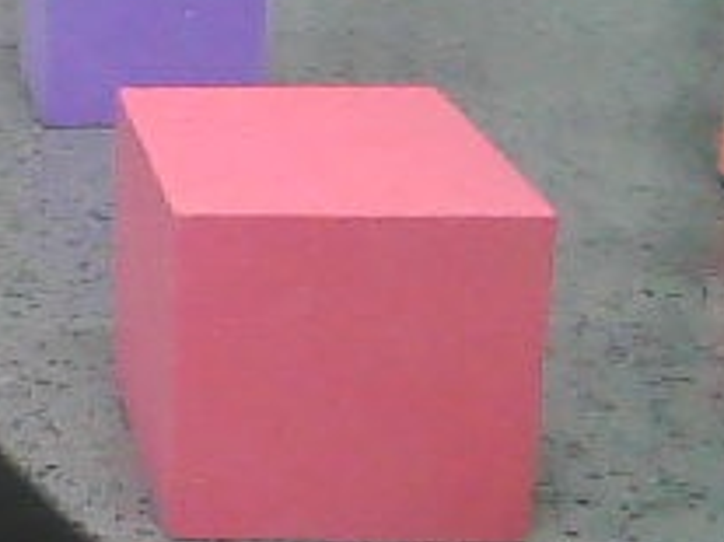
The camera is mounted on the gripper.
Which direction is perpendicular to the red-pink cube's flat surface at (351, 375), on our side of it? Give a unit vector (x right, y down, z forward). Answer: x=0.23, y=0.44, z=-0.87
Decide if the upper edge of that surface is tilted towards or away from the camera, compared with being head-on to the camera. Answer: towards
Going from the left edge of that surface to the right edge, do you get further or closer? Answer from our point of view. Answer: further
